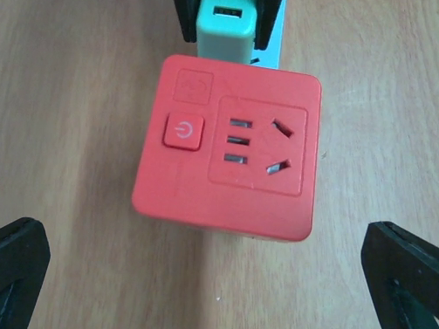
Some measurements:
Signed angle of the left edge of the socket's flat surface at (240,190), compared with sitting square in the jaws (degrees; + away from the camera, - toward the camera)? -1
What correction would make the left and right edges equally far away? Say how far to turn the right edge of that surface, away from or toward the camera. turn it toward the camera by 6 deg
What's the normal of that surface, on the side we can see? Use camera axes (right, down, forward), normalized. (0.05, -0.19, -0.98)
